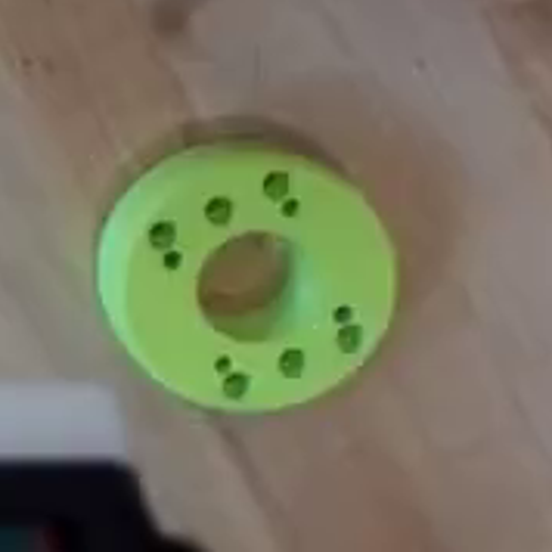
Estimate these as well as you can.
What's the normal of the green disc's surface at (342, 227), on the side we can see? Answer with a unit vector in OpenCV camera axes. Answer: x=0.44, y=0.29, z=-0.85
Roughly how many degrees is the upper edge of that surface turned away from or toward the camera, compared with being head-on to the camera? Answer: 17° toward
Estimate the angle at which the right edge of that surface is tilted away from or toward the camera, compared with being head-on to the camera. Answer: 30° away
